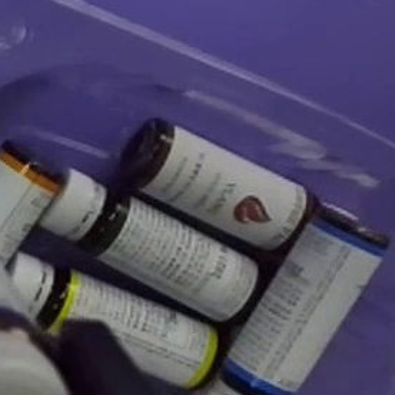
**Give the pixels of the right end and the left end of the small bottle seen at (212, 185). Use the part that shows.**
(300, 230) and (128, 142)

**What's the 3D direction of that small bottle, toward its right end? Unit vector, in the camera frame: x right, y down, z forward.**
(0.82, 0.45, 0.35)

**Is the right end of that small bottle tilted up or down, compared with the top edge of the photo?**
down

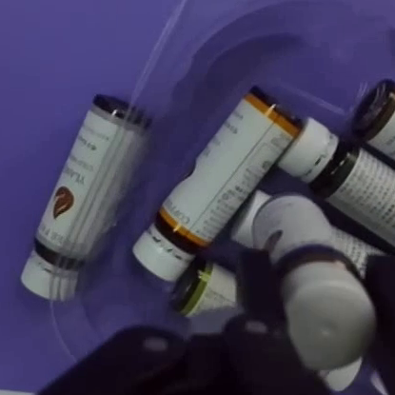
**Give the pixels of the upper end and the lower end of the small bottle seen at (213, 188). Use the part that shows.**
(278, 104) and (149, 271)

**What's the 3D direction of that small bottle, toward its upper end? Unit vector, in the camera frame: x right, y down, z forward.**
(0.60, -0.78, -0.20)

